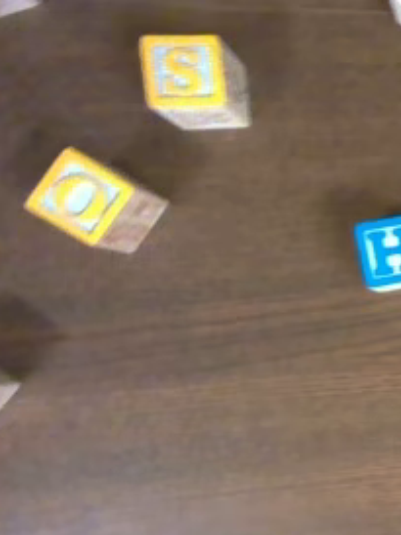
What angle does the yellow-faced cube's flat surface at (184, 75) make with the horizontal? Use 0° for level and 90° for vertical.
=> 2 deg
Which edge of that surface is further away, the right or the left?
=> Left
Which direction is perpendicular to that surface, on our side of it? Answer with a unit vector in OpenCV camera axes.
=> [-0.38, -0.06, -0.92]
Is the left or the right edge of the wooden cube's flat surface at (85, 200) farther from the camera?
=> Left
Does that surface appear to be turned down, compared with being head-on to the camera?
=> No
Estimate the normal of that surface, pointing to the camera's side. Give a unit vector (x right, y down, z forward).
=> [-0.38, -0.08, -0.92]
